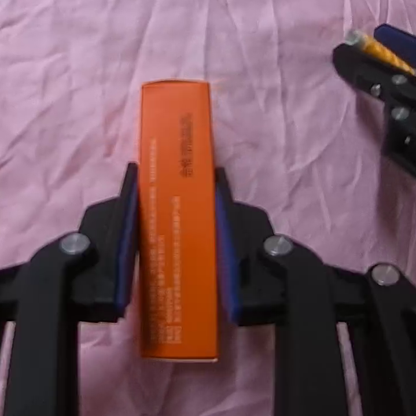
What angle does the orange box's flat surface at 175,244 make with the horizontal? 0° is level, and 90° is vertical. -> 13°
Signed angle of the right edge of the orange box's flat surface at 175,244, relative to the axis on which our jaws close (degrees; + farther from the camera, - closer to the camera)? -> -4
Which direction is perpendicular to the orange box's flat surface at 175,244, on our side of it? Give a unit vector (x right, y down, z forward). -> (0.03, -0.12, -0.99)
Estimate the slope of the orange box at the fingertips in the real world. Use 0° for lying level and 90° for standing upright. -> 1°
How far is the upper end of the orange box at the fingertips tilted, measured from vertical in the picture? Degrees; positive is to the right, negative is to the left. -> 0
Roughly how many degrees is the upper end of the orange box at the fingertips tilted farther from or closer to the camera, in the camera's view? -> 6° farther from the camera
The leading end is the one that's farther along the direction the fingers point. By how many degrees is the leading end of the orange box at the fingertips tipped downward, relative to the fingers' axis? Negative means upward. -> -49
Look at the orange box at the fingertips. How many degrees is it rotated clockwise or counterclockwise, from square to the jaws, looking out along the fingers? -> 0°
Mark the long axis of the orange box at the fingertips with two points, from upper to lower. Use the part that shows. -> 177,80 and 177,361
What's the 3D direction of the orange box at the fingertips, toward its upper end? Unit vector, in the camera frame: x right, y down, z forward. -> (-0.03, -0.99, 0.13)
